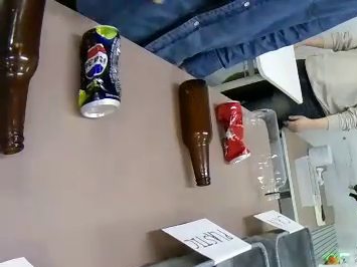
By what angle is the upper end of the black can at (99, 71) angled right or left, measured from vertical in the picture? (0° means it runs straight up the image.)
Right by 1°.
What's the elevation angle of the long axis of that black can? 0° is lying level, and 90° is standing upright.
2°.
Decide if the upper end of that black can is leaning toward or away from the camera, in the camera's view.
Away.
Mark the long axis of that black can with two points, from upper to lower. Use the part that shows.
(101, 26) and (100, 117)
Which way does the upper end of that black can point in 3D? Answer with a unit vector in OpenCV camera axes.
x=-0.11, y=-0.96, z=0.24
